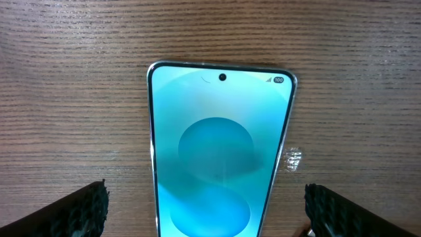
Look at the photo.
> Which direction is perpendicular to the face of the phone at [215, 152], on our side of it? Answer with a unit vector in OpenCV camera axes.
[-0.01, 0.42, -0.91]
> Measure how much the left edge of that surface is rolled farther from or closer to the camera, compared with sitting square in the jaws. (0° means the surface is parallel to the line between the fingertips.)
0°
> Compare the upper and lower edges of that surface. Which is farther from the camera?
The lower edge
